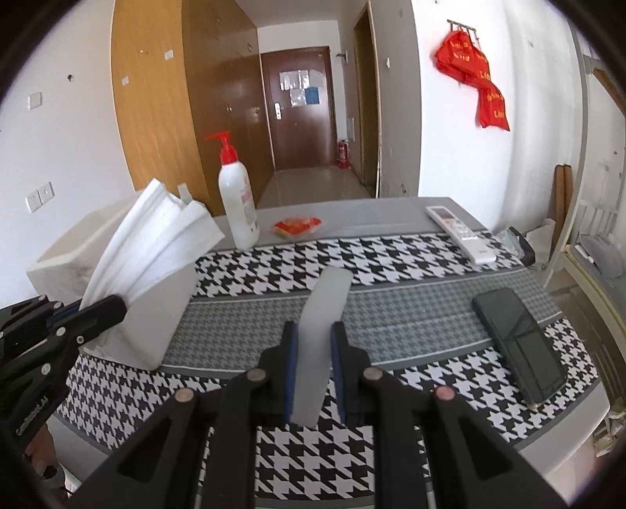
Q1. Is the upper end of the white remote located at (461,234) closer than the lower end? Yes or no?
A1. No

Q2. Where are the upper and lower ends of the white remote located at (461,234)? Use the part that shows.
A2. (429,203) and (490,266)

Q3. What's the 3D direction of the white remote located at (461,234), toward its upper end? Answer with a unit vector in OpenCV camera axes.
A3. x=-0.06, y=-0.56, z=0.82

